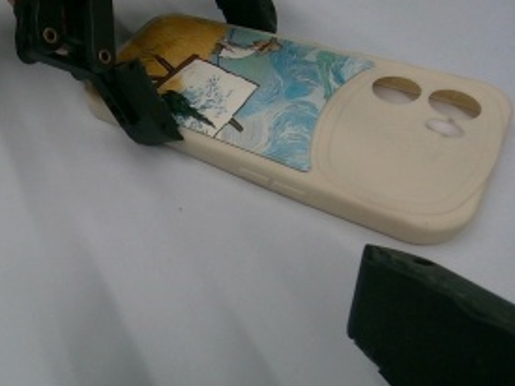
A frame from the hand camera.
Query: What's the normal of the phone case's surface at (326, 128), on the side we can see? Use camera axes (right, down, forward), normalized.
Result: (0.10, -0.58, -0.81)
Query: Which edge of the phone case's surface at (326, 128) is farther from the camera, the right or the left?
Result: The right edge
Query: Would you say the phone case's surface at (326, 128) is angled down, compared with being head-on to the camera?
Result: No
